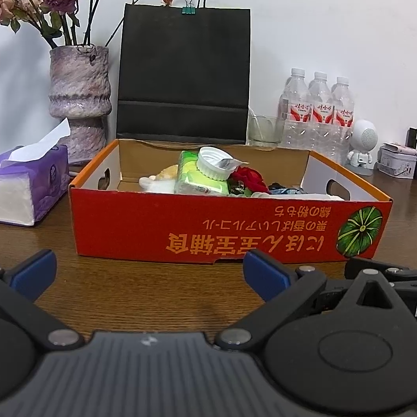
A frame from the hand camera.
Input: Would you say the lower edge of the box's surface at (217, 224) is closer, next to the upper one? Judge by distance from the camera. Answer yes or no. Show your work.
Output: Normal (right, down, forward): x=0.10, y=0.46, z=-0.88
Result: no
